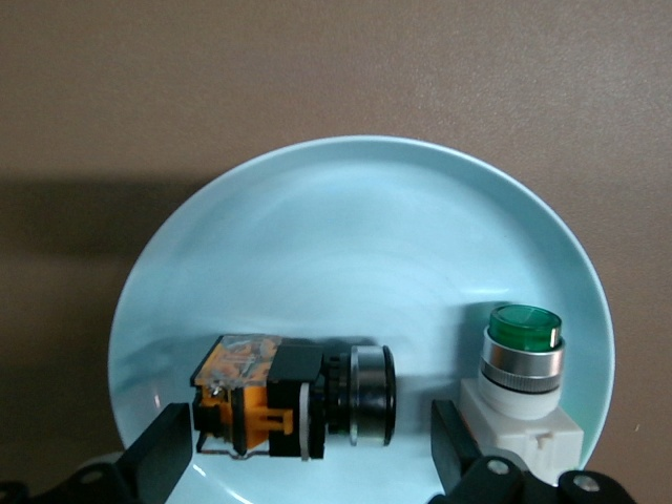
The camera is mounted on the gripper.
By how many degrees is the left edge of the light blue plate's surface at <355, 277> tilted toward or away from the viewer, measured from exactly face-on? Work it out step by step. Normal (right, down, forward): (0.01, 0.24, -0.97)
Result: toward by 3 degrees
